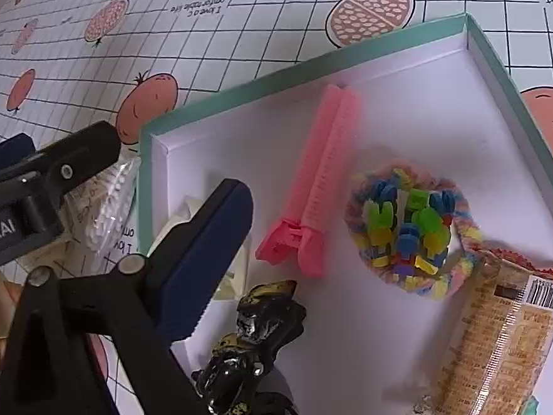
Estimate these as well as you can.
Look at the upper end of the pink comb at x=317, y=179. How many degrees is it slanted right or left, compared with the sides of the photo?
Right by 18°.
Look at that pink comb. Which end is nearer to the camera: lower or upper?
Lower.
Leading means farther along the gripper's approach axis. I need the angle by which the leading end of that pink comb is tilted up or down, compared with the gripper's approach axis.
Up by 42°.
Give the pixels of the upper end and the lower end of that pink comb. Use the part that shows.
x=347, y=89 and x=288, y=270
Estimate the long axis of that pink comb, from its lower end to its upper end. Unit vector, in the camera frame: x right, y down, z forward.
x=0.33, y=-0.94, z=0.11
